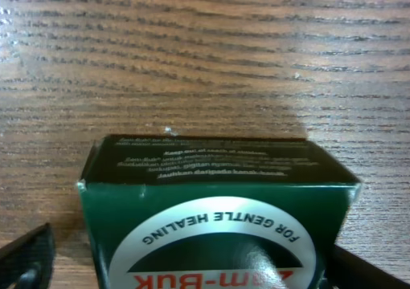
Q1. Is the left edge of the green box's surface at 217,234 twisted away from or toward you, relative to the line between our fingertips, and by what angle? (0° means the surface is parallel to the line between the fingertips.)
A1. 3° toward me

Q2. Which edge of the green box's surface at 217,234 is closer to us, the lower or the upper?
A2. the upper edge

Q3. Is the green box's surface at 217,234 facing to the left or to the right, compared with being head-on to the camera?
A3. to the right

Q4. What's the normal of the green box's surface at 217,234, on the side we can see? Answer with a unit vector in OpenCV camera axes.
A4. x=0.14, y=0.38, z=-0.91

